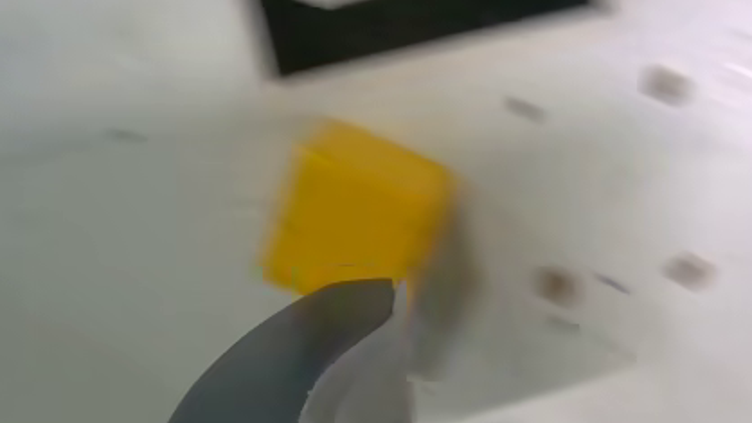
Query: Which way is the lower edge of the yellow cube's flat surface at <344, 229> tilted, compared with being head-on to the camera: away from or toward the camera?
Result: Away
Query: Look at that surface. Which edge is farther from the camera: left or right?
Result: Left
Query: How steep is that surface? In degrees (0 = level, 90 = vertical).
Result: 7 degrees
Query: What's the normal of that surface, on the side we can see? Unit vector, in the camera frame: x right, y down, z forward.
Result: x=-0.27, y=0.20, z=-0.94
